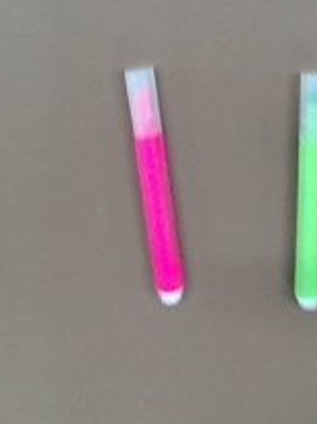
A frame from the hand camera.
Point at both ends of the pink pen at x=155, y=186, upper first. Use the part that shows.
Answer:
x=139, y=68 and x=172, y=304
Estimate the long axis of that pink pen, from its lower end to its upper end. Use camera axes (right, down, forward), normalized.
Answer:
x=-0.13, y=-0.95, z=-0.30
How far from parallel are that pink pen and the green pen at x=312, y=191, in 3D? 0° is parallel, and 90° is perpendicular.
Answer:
6 deg
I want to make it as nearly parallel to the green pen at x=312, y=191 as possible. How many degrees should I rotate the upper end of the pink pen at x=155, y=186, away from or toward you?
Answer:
Turn it away from me by 1 deg
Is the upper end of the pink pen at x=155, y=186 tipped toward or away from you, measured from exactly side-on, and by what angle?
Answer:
Toward by 16 deg
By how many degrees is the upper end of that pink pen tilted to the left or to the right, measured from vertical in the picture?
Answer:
Left by 8 deg
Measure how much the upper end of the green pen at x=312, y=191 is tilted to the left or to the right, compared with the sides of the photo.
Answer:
Right by 1 deg
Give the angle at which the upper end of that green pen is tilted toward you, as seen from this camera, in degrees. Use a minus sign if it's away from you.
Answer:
16
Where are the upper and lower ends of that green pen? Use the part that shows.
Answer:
x=314, y=72 and x=309, y=310
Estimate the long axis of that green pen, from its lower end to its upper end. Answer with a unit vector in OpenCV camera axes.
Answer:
x=-0.03, y=-0.96, z=-0.29
